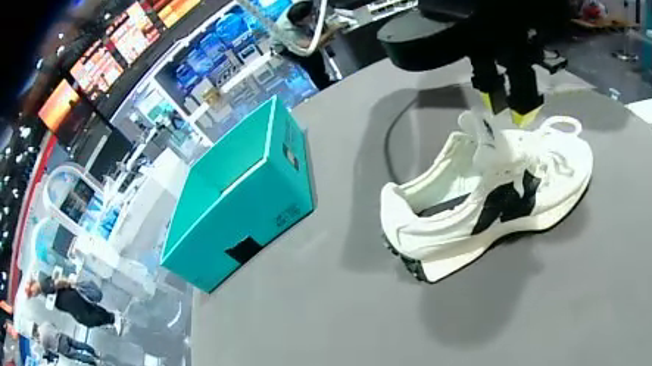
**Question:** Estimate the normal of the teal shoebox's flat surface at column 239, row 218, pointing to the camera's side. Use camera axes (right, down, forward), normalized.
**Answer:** x=0.16, y=0.52, z=-0.84

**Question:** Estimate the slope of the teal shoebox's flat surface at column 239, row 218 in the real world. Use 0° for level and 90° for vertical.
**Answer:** 90°.

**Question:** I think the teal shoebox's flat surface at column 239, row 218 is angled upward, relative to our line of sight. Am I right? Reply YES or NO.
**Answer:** NO

